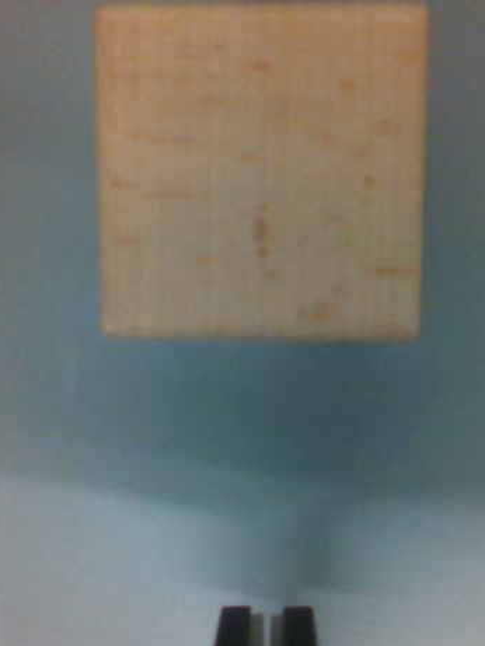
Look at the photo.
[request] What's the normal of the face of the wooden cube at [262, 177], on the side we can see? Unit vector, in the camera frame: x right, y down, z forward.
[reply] [-0.06, 0.04, -1.00]
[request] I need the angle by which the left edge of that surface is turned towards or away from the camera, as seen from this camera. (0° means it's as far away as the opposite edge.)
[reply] 2° away from the camera.
